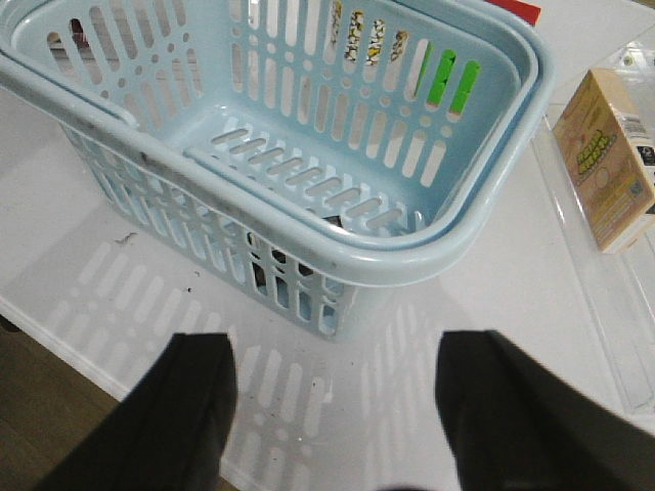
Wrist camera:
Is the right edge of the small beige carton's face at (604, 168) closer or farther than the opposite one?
closer
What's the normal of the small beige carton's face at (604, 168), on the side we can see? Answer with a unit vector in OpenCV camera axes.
(-1.00, -0.02, -0.10)
